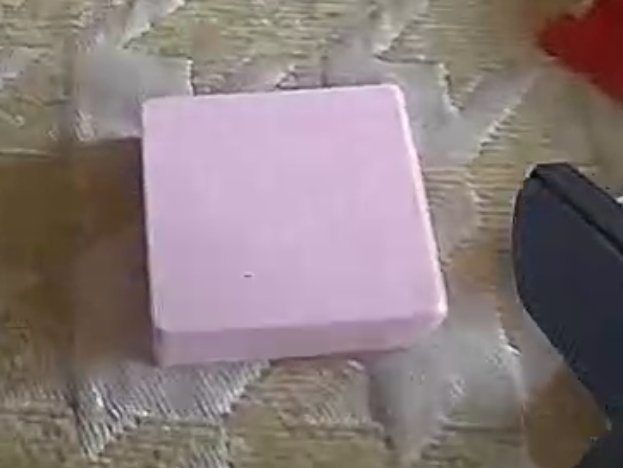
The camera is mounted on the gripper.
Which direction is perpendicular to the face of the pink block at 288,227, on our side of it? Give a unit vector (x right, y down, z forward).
(0.07, -0.50, -0.86)
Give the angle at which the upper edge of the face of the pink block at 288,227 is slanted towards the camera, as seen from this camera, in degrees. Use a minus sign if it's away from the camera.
-30
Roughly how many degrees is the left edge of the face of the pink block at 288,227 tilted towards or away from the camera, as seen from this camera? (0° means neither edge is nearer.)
4 degrees towards
